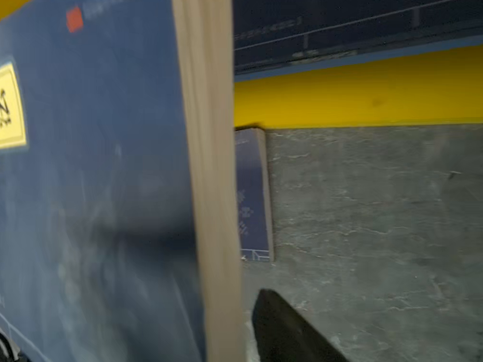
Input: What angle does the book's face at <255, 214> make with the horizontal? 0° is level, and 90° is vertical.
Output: 3°.
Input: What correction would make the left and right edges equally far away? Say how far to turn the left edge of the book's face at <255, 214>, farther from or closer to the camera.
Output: Turn it closer to the camera by 28°.
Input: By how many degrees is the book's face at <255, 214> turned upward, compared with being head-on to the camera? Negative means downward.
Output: 2
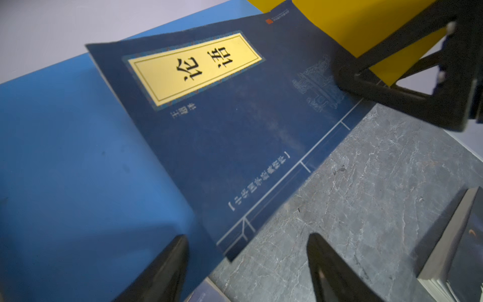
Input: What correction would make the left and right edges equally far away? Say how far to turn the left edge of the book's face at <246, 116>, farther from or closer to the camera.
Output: Turn it farther from the camera by 17°.
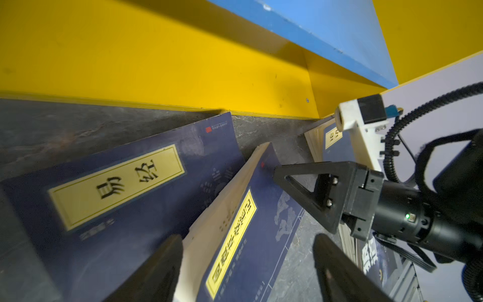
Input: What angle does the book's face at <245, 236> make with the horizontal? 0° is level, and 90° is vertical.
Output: 18°.
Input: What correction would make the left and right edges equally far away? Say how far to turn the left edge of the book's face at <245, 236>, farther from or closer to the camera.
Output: Turn it farther from the camera by 53°.
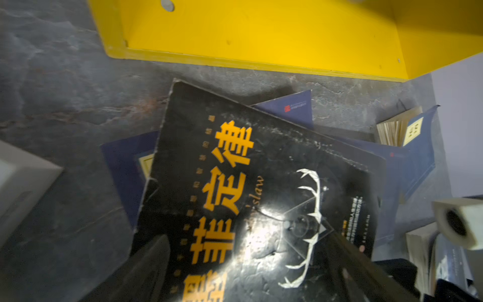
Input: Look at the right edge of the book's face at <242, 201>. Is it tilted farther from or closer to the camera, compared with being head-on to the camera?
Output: Farther.
